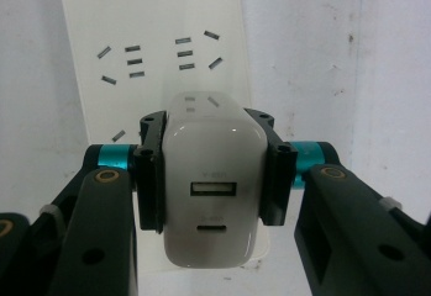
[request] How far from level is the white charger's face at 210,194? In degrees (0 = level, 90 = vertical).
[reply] 13°
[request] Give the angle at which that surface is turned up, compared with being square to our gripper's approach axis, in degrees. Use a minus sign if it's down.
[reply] -1
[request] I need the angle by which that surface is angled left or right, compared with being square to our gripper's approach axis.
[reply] 0°
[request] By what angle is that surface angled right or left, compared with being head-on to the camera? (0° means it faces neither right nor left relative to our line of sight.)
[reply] right by 6°
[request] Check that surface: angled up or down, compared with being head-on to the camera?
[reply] down
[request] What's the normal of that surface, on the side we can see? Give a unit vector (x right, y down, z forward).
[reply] [0.11, 0.33, -0.94]
